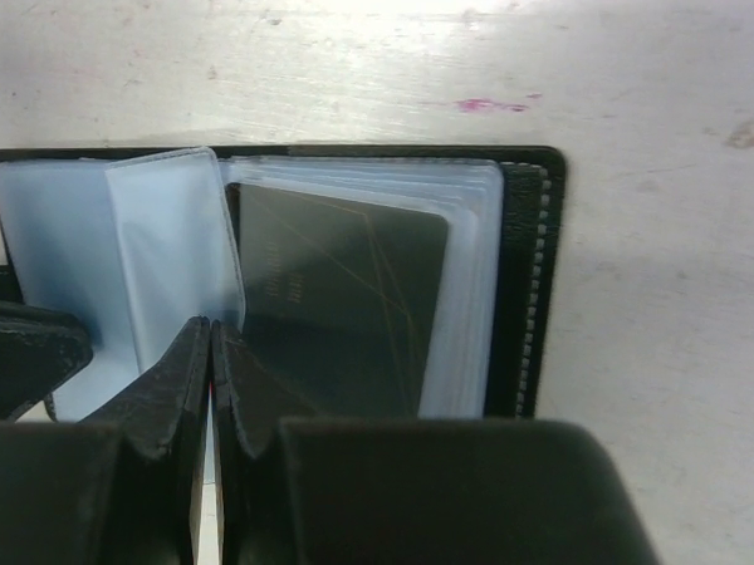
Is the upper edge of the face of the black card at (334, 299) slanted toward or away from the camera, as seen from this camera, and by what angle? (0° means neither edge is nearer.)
toward by 22°
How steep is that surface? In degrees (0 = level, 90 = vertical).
2°
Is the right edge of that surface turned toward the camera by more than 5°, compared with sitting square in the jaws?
yes
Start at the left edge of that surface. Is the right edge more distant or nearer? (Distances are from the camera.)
nearer
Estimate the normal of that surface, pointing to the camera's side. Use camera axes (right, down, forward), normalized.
(-0.20, 0.33, -0.92)
